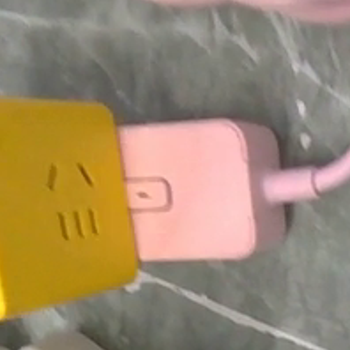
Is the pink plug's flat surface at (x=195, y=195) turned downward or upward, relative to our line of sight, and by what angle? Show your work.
Normal (right, down, forward): x=-0.52, y=0.06, z=-0.85
Result: 5° downward.
